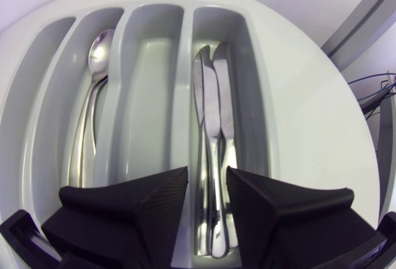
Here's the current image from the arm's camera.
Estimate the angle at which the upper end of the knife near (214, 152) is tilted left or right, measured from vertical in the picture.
3° left.
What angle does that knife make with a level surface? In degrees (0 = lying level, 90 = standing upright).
4°.
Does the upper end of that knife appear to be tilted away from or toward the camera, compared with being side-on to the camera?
Away.
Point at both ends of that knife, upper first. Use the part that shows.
(208, 45) and (219, 257)
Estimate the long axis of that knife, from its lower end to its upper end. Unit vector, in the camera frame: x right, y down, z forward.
(-0.02, -0.93, 0.36)
